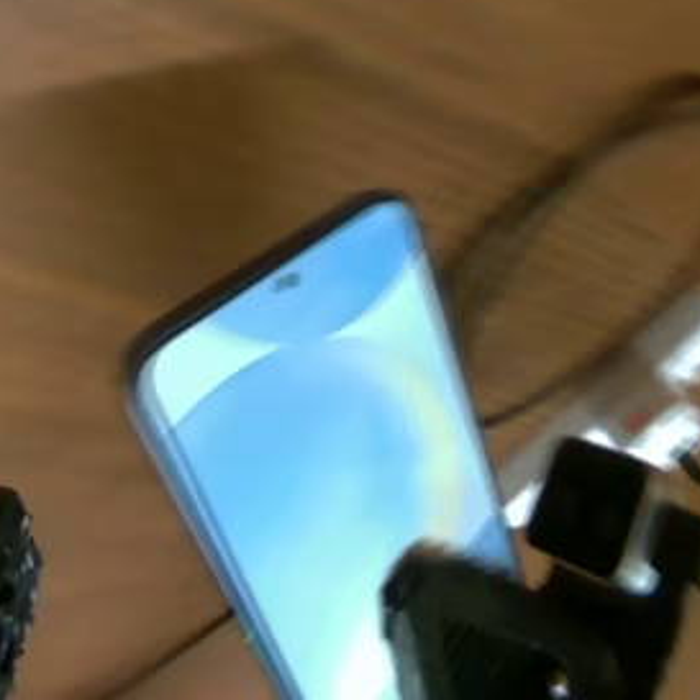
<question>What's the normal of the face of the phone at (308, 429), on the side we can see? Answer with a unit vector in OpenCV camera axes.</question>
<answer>(0.57, 0.27, -0.77)</answer>
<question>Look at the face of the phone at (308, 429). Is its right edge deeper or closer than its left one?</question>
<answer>deeper</answer>
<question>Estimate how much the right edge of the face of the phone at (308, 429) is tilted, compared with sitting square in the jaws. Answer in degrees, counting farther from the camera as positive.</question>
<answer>39</answer>
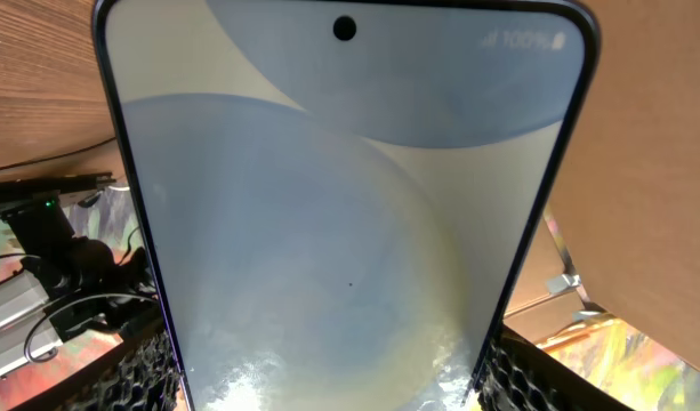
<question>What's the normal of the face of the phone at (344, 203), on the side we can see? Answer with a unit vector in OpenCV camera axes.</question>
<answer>(0.01, 0.44, -0.90)</answer>
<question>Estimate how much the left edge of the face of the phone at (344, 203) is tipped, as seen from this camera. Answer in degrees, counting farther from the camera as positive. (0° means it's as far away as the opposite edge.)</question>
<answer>0</answer>
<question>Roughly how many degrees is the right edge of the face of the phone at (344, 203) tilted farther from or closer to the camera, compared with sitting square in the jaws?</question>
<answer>1° closer</answer>
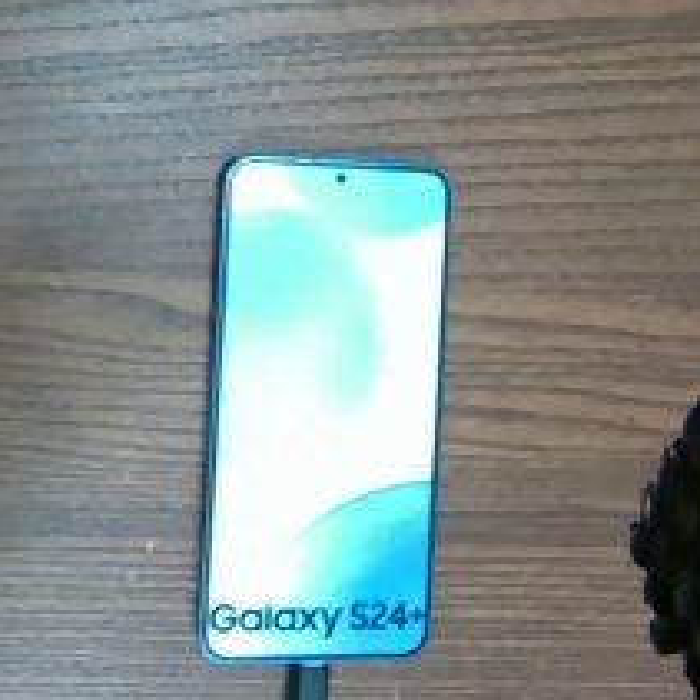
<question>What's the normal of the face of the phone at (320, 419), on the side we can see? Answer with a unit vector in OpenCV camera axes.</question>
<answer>(0.31, 0.19, -0.93)</answer>
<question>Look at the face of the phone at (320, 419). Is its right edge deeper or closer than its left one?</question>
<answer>deeper</answer>
